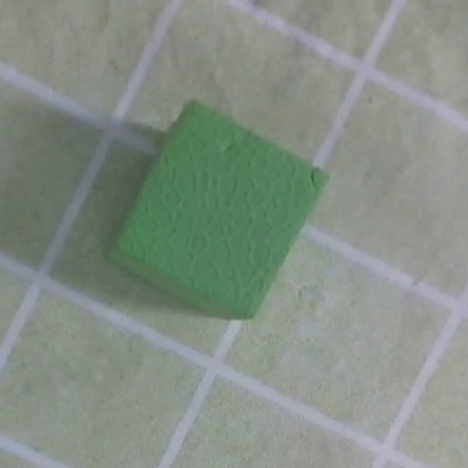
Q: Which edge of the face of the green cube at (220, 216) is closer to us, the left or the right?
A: The left edge
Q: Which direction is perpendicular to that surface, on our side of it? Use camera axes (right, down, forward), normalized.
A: (0.19, -0.09, -0.98)
